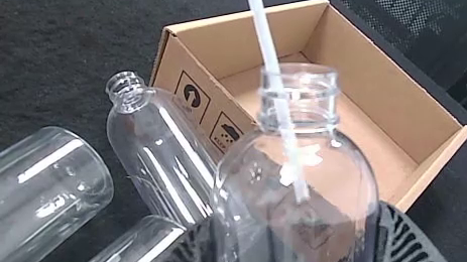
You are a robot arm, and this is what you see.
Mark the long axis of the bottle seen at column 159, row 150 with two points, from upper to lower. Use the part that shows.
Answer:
column 117, row 73 and column 198, row 222
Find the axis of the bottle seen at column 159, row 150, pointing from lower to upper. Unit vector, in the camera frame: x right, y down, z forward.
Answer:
x=-0.46, y=-0.74, z=0.48
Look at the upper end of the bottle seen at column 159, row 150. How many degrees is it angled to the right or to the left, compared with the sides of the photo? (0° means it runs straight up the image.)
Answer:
29° to the left
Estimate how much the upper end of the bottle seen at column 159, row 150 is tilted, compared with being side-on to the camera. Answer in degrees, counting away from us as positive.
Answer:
32
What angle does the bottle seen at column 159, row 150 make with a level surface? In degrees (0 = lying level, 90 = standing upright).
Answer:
0°
